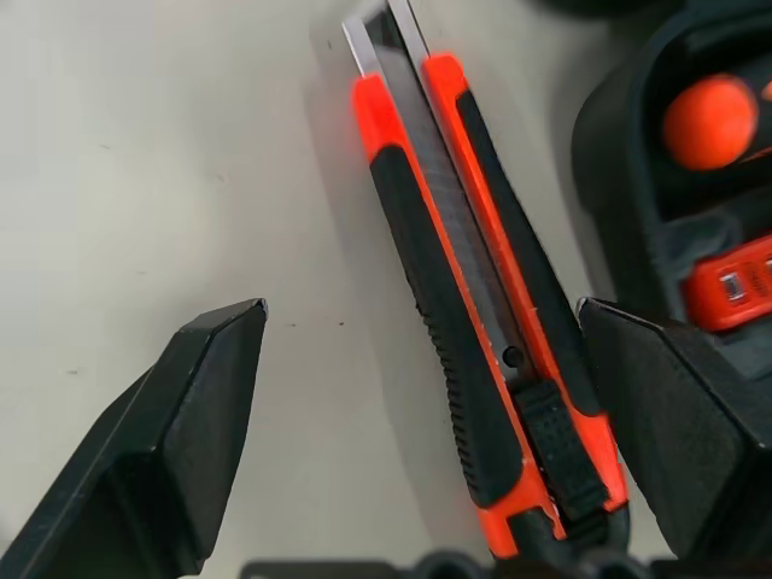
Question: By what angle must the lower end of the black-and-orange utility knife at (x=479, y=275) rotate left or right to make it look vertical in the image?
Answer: Turn it 21° left.

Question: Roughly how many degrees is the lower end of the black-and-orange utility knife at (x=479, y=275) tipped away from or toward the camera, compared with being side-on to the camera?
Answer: 2° toward.

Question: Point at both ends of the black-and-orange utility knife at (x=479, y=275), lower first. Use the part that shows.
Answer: (x=587, y=556) and (x=374, y=7)

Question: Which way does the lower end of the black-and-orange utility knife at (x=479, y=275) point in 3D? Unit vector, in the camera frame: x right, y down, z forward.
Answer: [0.35, 0.93, -0.06]

